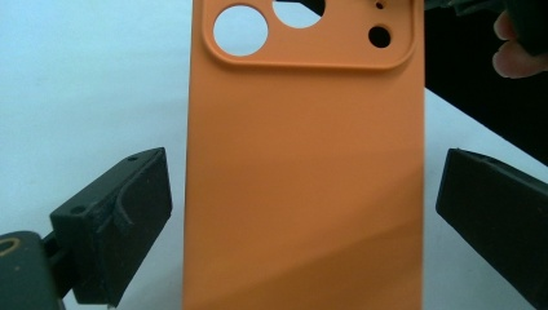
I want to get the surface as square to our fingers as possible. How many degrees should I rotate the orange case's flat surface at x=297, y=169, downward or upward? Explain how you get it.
Normal (right, down, forward): [0.04, -0.03, -1.00]
Fingers: [0.00, -0.32, 0.95]
Result: turn it downward by 20°
